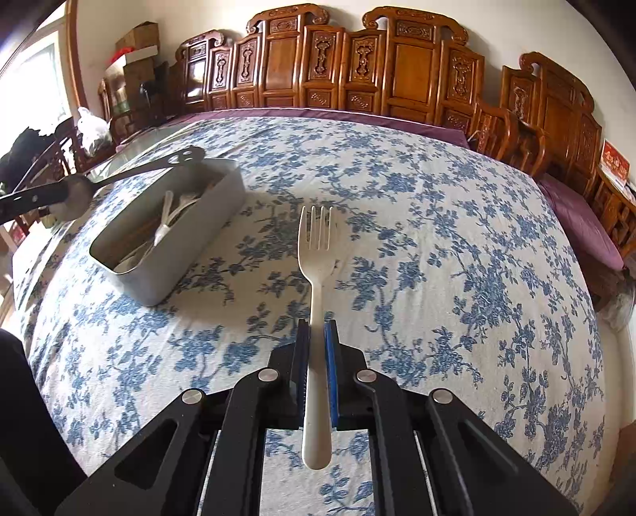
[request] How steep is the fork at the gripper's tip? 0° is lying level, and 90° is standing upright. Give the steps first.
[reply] Ends: lower (320, 469); upper (315, 206)
Axis, upper to lower (right, down, forward): (0.02, 0.70, -0.72)
Up: (-0.02, -0.67, -0.74)
Result: 3 deg.
